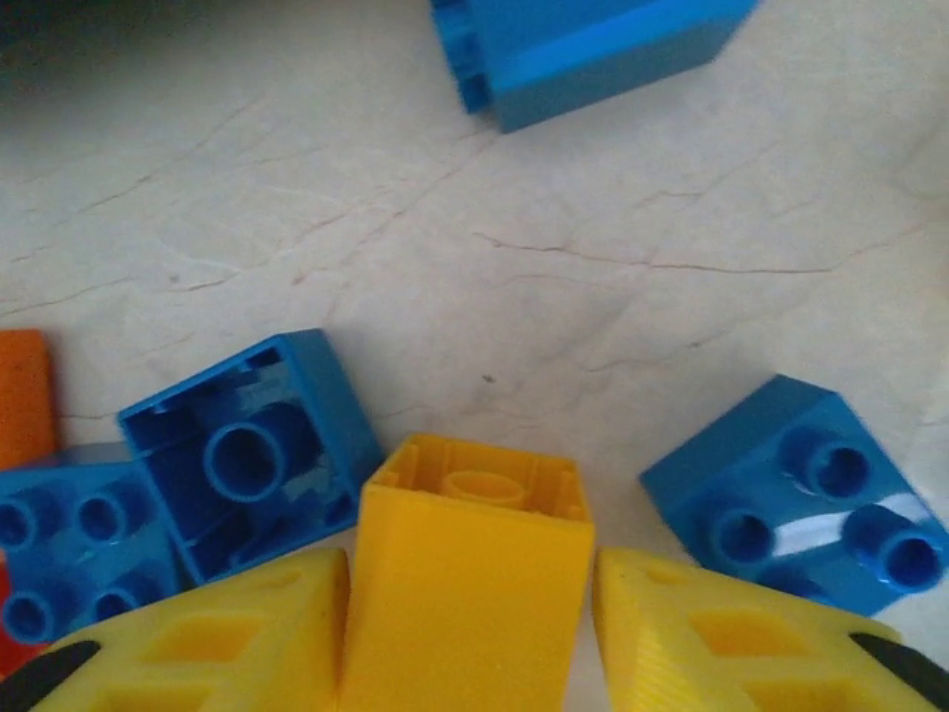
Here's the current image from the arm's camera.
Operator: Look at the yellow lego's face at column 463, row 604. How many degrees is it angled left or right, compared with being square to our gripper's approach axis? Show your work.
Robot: Normal (right, down, forward): x=0.01, y=0.06, z=-1.00
Fingers: x=-0.02, y=-0.44, z=0.90
Result: 1 degree left
